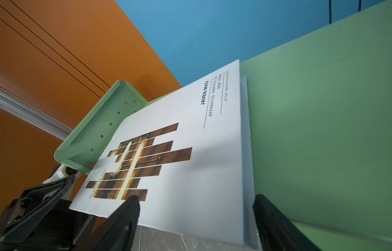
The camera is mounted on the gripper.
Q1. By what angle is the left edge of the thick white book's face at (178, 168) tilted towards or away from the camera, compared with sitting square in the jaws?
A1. away by 35 deg

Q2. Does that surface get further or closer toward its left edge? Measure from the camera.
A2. further

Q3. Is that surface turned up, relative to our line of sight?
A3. yes

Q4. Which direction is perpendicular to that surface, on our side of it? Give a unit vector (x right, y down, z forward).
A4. [-0.57, -0.56, -0.60]

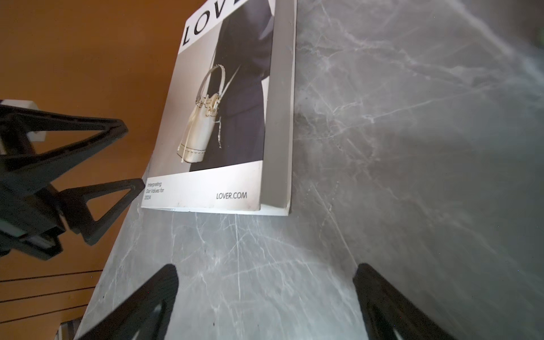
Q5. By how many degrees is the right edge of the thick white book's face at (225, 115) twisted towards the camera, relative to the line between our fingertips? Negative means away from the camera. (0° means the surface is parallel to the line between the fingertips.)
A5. 35

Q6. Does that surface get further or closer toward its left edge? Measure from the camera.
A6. further

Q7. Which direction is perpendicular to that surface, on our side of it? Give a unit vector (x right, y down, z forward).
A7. [-0.54, -0.26, -0.80]

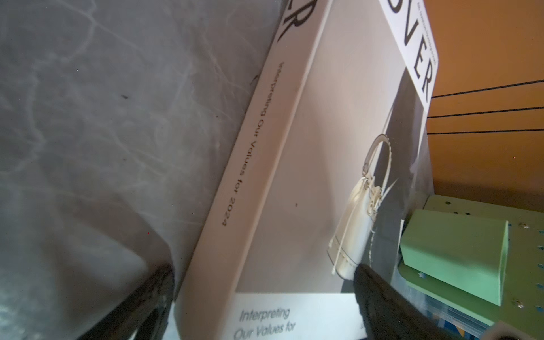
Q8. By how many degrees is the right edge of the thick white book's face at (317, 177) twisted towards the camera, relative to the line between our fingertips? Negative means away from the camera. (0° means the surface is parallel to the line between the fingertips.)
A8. -36

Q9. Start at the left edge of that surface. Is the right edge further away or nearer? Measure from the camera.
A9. further away

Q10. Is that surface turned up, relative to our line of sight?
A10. no

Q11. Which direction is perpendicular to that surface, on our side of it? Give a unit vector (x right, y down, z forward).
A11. [0.62, 0.10, -0.77]

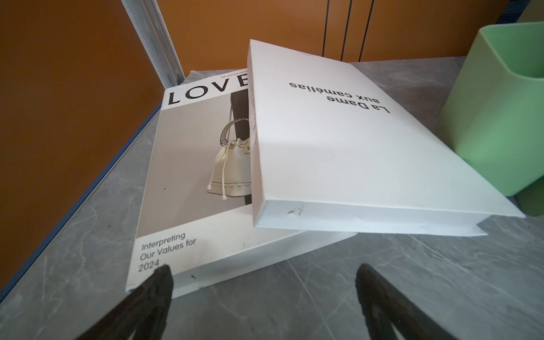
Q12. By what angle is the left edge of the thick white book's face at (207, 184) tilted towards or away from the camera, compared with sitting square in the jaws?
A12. away by 7 deg

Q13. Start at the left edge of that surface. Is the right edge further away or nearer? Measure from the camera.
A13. nearer

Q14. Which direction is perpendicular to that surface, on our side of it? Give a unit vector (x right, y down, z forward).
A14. [-0.08, -0.65, -0.75]

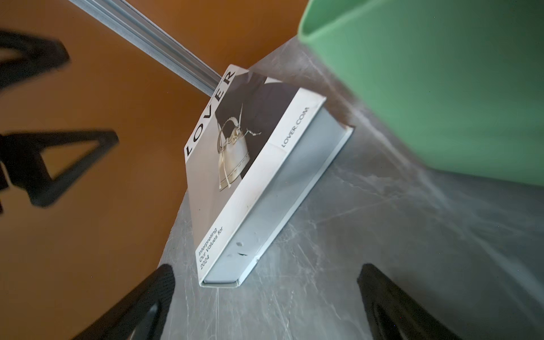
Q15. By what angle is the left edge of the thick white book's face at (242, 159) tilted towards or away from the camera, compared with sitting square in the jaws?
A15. away by 47 deg

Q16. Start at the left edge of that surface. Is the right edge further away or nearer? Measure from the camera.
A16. nearer

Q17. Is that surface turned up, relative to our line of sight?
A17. yes

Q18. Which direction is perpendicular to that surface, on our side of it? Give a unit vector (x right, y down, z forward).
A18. [-0.70, -0.35, -0.62]

